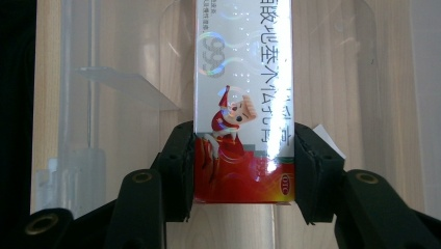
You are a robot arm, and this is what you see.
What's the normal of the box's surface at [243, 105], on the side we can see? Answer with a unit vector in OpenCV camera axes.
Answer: (-0.03, -0.07, -1.00)
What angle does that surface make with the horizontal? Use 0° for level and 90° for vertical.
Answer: 2 degrees.
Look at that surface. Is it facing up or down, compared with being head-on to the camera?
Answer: Up.
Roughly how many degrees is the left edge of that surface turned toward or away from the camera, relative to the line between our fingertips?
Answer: Away by 2 degrees.
